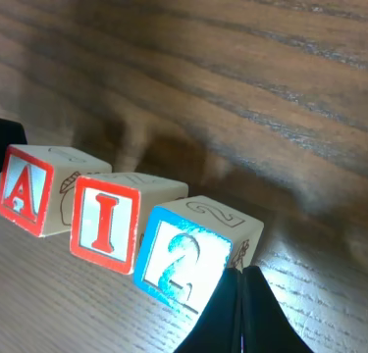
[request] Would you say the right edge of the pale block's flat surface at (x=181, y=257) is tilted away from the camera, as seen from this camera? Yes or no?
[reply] no
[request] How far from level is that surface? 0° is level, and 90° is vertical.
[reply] 2 degrees
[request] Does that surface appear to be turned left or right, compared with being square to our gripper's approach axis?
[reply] left
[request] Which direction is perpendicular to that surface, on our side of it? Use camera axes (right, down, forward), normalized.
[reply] x=-0.52, y=0.02, z=-0.85
